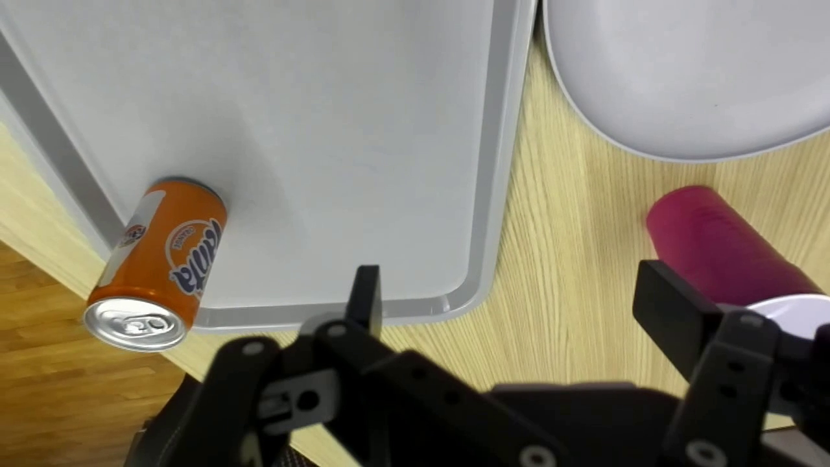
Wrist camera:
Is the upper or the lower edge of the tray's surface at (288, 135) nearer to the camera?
the upper edge
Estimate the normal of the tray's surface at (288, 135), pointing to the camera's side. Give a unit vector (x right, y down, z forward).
(0.05, 0.72, -0.70)
